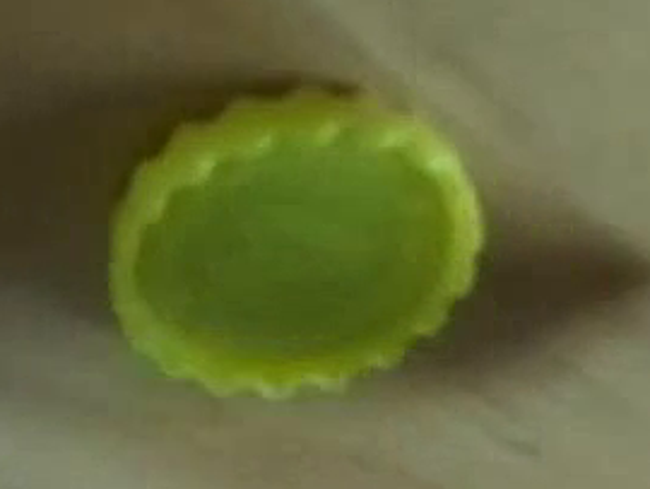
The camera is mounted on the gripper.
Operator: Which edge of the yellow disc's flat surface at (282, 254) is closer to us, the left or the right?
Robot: The left edge
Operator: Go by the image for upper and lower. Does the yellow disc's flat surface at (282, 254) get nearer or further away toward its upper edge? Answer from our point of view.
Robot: Nearer
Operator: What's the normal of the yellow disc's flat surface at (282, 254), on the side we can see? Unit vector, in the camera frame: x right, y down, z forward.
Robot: [0.21, 0.66, -0.72]
